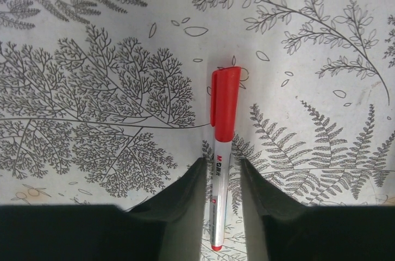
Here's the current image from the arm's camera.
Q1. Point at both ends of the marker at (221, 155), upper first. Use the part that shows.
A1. (227, 65) and (216, 250)

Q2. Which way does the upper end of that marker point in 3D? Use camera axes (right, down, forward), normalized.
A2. (0.00, -0.88, -0.48)

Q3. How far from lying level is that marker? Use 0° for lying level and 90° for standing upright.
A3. 0 deg.

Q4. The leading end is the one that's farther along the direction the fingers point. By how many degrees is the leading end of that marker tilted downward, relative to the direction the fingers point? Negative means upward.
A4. -69

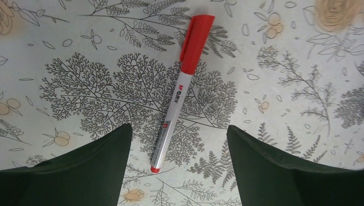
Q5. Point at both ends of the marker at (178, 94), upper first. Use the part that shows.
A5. (204, 13) and (154, 173)

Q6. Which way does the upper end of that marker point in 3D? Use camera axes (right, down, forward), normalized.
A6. (0.29, -0.89, -0.36)

